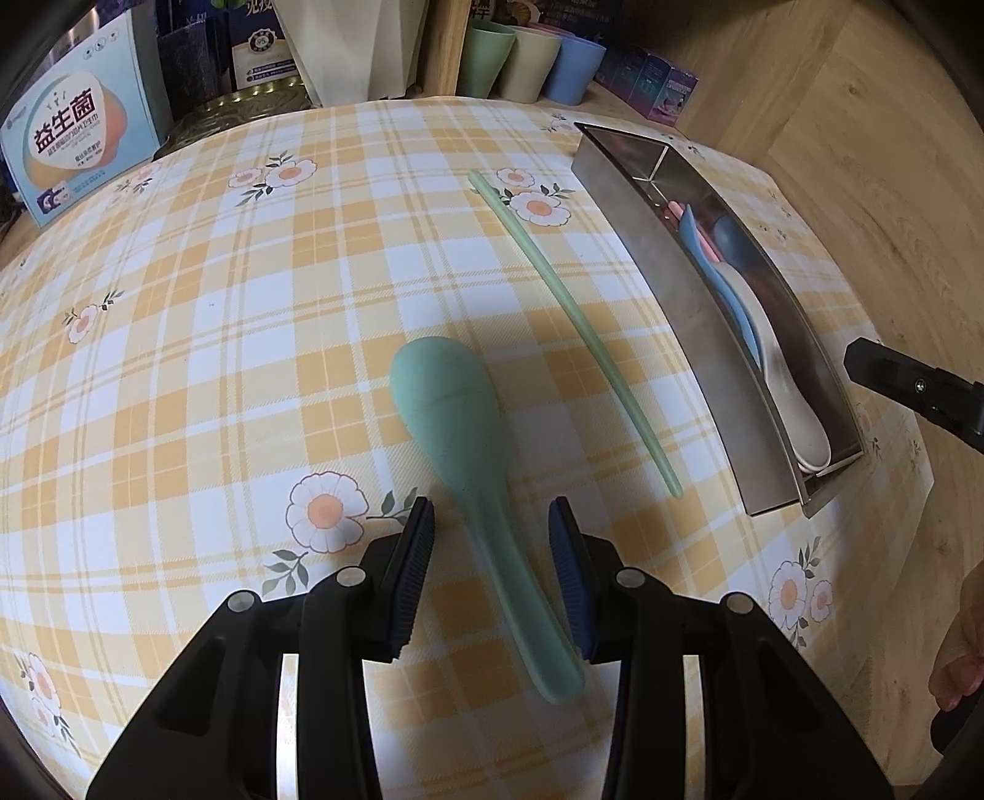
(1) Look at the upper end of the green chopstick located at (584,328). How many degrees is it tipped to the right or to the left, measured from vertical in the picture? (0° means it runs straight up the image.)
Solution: 33° to the left.
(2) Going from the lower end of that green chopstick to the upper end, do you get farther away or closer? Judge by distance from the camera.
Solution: Farther away.
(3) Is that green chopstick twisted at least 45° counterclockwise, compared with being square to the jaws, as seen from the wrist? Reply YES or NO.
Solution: NO
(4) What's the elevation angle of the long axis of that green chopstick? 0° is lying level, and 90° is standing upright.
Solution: 0°.
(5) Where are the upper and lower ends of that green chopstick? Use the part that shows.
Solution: (471,173) and (679,496)
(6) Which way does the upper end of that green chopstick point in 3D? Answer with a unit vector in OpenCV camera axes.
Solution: [-0.42, -0.85, 0.32]
